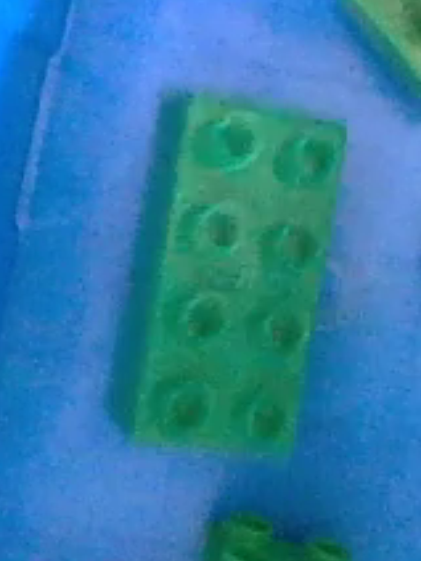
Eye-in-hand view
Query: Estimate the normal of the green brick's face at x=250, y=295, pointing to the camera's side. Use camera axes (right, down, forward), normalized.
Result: (0.12, 0.08, -0.99)
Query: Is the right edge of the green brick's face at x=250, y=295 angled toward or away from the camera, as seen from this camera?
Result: Away
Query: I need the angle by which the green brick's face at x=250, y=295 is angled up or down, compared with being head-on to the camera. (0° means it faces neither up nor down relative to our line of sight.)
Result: Down by 5°
